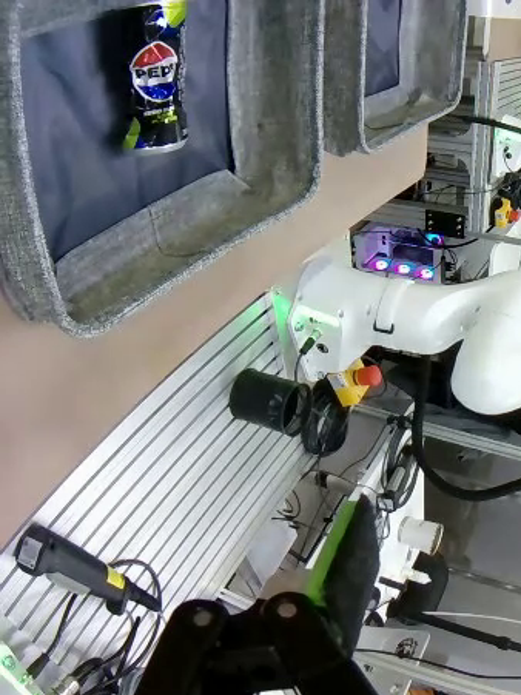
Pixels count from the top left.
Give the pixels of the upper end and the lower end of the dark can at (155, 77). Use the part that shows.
(156, 2) and (159, 152)
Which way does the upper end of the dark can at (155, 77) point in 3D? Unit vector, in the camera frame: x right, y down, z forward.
(-0.11, -0.80, -0.59)
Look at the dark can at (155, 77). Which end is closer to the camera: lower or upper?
Upper
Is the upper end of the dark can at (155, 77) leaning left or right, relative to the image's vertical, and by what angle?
1 degree left
